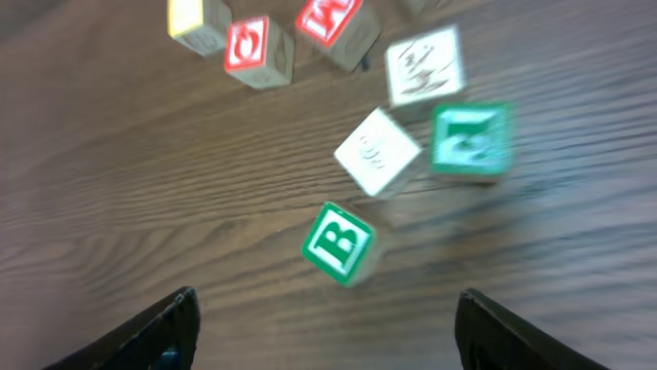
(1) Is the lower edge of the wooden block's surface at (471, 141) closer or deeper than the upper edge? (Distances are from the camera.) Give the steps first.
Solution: Normal (right, down, forward): [-0.43, -0.10, -0.90]
Result: Closer
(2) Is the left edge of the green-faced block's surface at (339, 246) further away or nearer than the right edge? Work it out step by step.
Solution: Normal (right, down, forward): [-0.42, -0.11, -0.90]
Result: Further away
